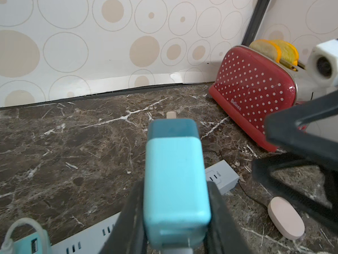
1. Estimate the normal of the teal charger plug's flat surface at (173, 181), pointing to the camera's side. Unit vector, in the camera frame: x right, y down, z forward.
[-0.03, -0.58, -0.81]
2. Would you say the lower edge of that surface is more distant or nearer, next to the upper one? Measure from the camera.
nearer
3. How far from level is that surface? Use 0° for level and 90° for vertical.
19 degrees
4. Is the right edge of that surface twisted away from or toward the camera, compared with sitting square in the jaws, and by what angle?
0 degrees
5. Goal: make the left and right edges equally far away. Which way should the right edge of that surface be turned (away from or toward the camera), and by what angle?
turn it away from the camera by 1 degree
